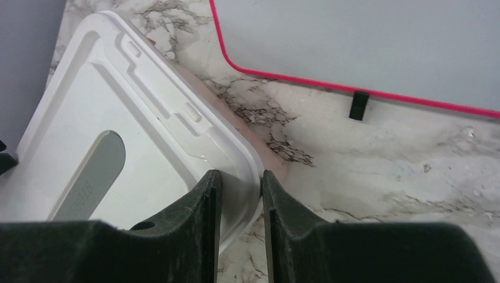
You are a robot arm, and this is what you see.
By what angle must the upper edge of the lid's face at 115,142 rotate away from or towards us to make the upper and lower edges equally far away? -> Turn it 3° towards us
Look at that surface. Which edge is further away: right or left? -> The left edge
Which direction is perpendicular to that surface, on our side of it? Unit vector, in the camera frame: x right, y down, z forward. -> (-0.44, -0.04, -0.90)
